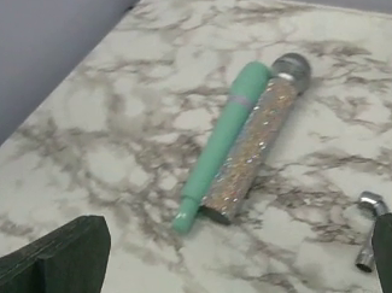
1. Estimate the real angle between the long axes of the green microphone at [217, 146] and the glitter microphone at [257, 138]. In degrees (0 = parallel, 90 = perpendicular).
3 degrees.
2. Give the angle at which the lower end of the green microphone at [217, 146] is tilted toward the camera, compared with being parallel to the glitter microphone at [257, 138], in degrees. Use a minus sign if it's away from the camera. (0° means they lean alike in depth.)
0
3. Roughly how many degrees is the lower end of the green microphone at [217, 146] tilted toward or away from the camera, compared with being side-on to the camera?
Toward by 26 degrees.
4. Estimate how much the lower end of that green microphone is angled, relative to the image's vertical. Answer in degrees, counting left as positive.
27
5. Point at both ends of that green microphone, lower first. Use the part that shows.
[175, 230] and [260, 62]
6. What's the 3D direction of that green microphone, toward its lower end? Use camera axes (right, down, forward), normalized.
x=-0.43, y=0.81, z=-0.40
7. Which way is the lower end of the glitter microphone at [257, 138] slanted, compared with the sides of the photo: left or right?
Left.
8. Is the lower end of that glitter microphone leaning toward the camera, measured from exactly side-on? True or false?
True.
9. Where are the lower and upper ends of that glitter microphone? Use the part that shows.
[212, 219] and [302, 56]
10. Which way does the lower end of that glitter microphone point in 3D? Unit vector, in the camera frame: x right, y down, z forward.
x=-0.48, y=0.79, z=-0.39
